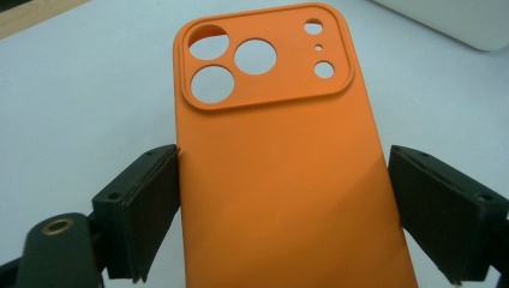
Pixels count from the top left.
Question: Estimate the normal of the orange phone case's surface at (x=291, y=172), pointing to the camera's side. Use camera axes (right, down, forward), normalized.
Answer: x=-0.03, y=-0.25, z=-0.97

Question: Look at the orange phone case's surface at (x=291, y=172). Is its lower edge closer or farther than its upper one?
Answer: Closer.

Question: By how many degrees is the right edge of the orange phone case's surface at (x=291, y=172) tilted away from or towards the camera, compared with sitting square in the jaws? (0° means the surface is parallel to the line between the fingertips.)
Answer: 1° towards the camera.

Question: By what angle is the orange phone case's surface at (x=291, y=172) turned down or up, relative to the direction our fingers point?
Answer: 32° up.

